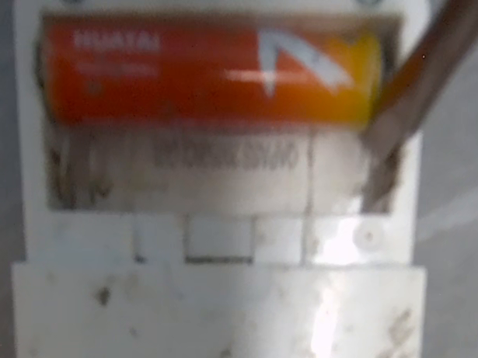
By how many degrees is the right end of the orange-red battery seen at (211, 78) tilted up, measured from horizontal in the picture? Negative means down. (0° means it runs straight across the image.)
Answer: -2
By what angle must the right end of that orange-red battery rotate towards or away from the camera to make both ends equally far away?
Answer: turn it 1° towards the camera
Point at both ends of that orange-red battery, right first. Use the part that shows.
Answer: (380, 84) and (39, 72)
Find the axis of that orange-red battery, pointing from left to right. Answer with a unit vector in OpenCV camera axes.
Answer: [1.00, 0.04, 0.06]
